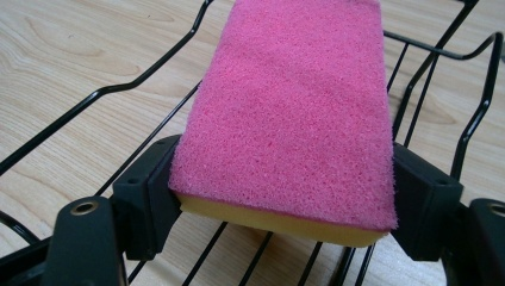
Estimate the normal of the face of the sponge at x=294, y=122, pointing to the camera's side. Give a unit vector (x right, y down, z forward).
x=-0.03, y=-0.45, z=-0.89
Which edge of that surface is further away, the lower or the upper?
upper
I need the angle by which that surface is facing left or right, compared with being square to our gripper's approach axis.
3° left
